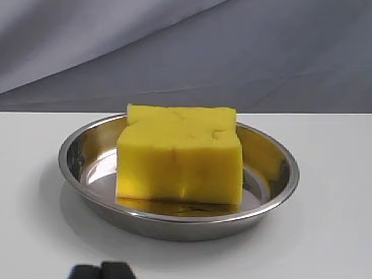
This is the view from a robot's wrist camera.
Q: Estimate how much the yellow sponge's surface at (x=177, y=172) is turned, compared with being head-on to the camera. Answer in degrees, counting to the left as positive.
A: 3
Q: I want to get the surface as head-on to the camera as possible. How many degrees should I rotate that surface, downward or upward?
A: turn it up by 29 deg
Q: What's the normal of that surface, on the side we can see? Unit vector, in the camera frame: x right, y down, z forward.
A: x=-0.03, y=0.42, z=-0.91
